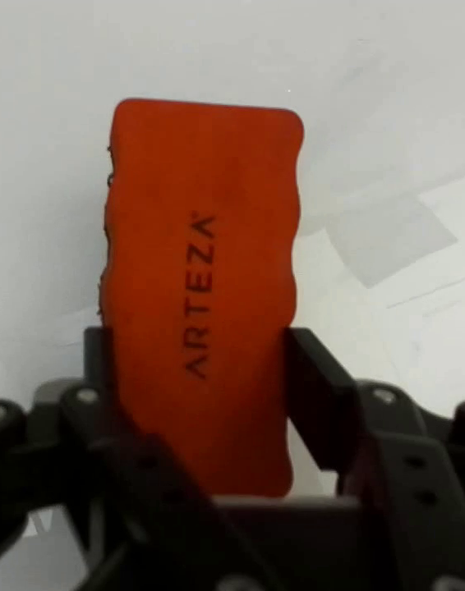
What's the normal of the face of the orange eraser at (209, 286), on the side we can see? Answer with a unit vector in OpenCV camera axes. (0.28, -0.13, -0.95)
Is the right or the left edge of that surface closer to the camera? The left edge.
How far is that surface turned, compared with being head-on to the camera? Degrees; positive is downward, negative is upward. -8
